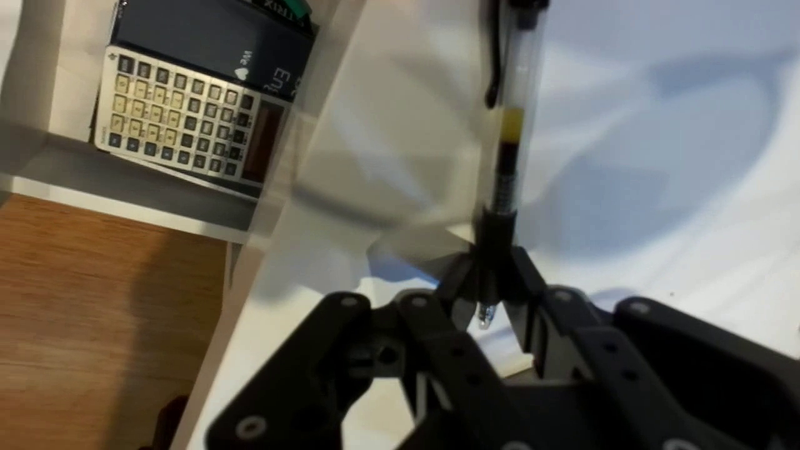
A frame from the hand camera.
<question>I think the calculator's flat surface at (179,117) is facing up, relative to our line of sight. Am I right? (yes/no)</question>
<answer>No.</answer>
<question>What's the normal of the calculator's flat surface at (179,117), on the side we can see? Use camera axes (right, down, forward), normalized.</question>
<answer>(0.27, 0.50, -0.82)</answer>
